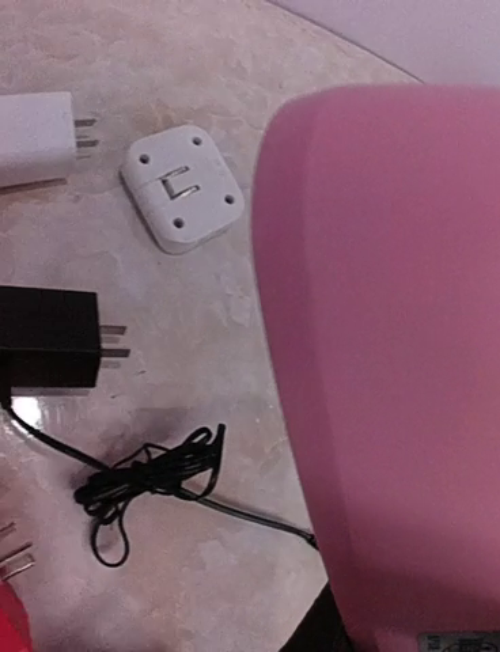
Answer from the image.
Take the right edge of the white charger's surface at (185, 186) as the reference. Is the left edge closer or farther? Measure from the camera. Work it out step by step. Normal (right, down, forward): (0.46, -0.24, -0.86)
Result: closer
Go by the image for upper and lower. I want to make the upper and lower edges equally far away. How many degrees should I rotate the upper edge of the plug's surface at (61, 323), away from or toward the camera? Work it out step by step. Normal (right, down, forward): (0.45, -0.55, -0.70)
Result: turn it toward the camera by 34°
